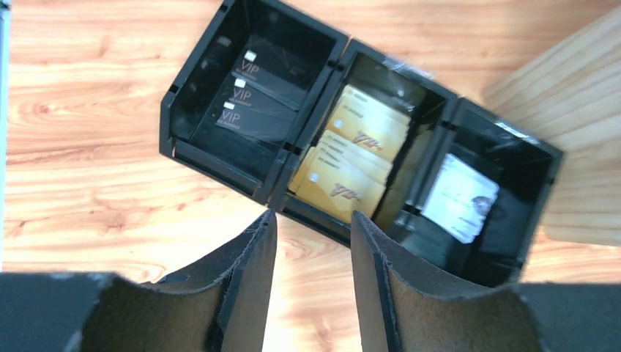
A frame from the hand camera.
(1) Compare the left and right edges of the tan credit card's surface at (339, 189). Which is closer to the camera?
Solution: the left edge
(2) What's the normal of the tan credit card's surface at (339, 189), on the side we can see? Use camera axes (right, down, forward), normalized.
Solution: [0.07, -0.10, -0.99]
